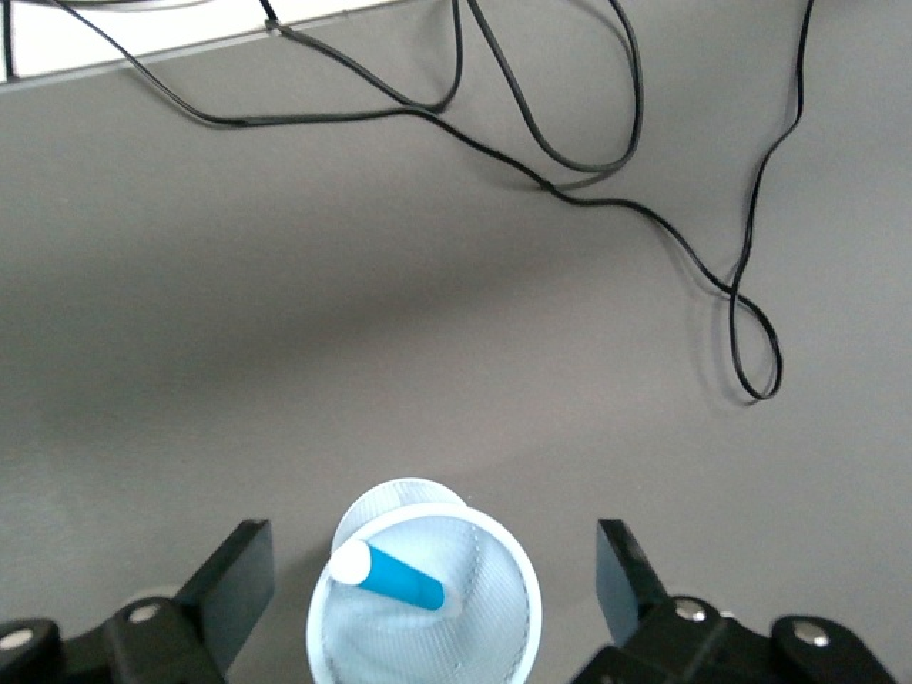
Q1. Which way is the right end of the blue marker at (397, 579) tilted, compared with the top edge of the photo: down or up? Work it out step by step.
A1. Ends: right (462, 606); left (333, 553)
Result: Down

